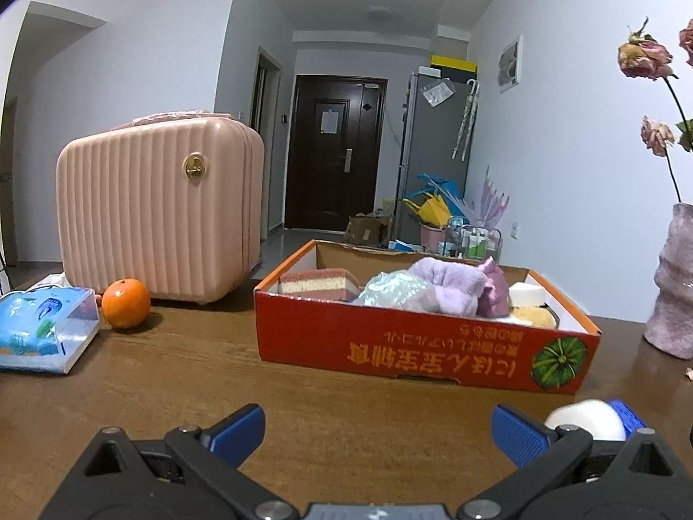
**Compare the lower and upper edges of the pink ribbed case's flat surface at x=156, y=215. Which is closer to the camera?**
Upper.

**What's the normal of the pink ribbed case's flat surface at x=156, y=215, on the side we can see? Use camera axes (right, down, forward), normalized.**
[-0.04, 0.26, -0.97]

